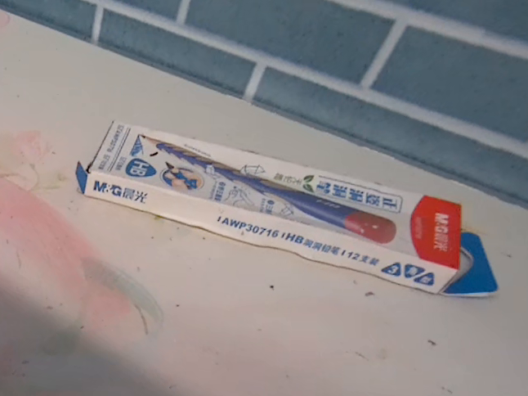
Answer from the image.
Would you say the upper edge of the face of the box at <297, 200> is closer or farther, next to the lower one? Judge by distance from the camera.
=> Farther
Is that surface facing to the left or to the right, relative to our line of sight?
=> Right
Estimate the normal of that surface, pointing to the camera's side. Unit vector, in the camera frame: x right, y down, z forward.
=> x=0.33, y=-0.78, z=-0.53
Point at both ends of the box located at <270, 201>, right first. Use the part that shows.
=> <509, 267> and <83, 150>
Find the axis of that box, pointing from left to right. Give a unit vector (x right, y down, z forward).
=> x=0.94, y=0.34, z=0.09
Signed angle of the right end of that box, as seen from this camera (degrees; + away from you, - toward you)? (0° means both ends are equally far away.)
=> 6
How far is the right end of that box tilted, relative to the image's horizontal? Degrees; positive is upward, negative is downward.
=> -15
